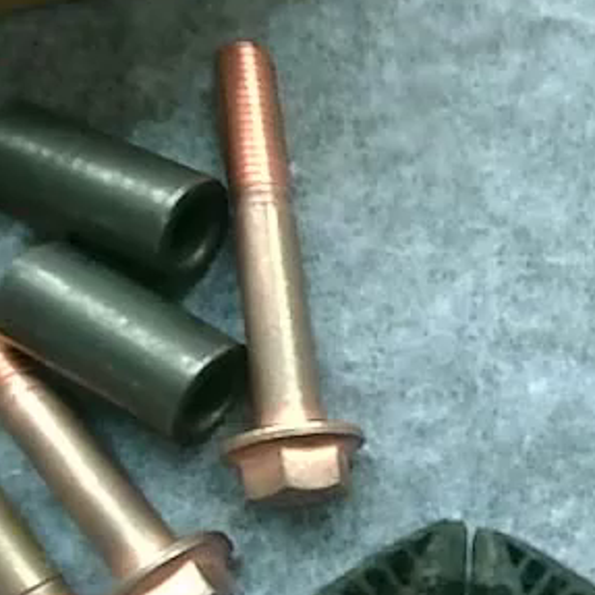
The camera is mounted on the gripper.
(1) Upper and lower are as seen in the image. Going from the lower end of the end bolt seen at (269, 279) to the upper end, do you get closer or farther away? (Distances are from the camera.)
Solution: Farther away.
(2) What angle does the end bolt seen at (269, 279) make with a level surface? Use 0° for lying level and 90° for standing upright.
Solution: 6 deg.
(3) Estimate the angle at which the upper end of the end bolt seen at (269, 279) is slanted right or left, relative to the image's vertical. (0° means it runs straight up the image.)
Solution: 7 deg left.
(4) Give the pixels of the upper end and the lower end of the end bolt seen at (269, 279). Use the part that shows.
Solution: (238, 42) and (298, 501)
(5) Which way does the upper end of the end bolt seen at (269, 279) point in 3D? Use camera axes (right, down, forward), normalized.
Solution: x=-0.11, y=-0.92, z=0.38
